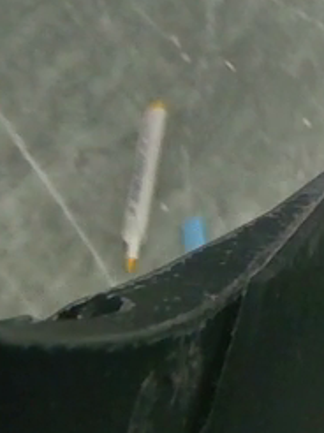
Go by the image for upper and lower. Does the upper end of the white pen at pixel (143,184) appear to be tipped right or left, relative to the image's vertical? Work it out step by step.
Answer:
Ends: upper (158,100); lower (127,271)
Result: right
